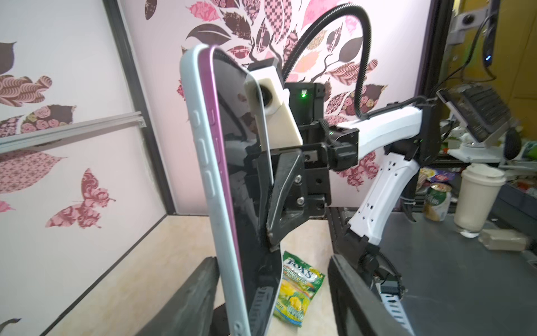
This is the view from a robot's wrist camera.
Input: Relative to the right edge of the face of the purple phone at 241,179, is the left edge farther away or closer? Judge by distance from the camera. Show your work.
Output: Normal (right, down, forward): (0.97, -0.11, -0.22)
Result: closer
